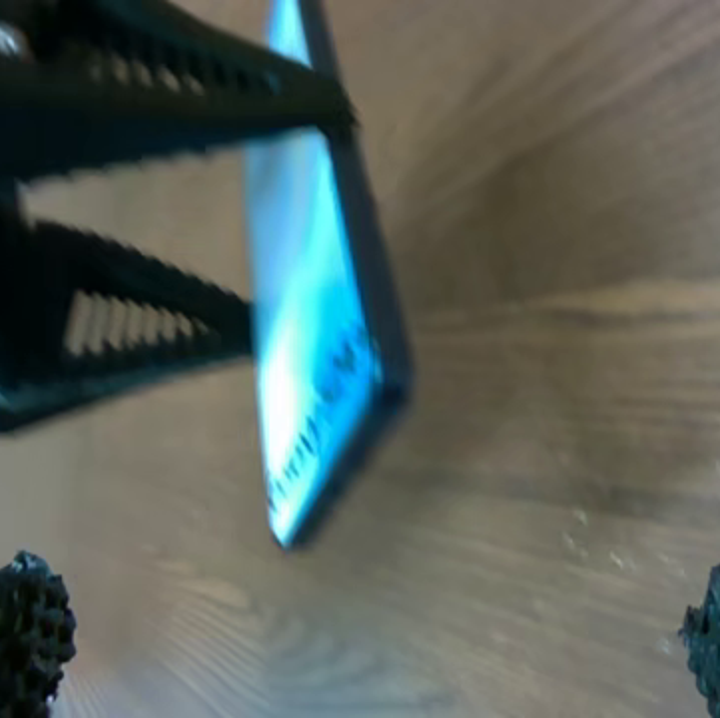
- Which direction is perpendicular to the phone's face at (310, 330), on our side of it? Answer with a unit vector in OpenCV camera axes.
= x=-0.93, y=-0.07, z=-0.35
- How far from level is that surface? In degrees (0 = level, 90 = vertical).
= 15 degrees
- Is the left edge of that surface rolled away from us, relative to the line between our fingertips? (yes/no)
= yes
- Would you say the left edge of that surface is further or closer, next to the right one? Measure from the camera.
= further
